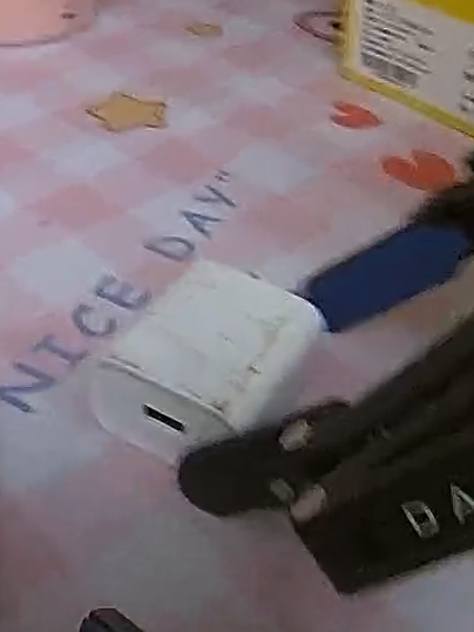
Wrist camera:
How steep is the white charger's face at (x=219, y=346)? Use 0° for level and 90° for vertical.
2°
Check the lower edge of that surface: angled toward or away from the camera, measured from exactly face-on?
toward the camera
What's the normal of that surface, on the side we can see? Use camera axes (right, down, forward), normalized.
(0.11, -0.75, -0.66)
